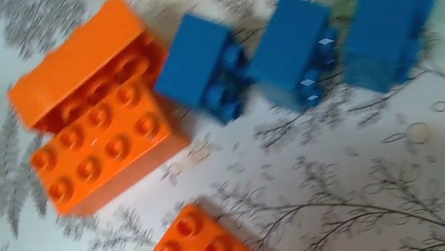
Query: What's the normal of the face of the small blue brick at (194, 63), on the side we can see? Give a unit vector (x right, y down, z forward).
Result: x=-0.34, y=-0.22, z=-0.91
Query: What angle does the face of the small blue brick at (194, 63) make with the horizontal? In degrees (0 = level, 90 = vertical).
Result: 2°.
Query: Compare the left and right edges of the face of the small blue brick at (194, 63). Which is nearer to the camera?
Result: The right edge.
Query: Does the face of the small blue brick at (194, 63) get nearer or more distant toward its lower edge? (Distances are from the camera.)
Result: Nearer.
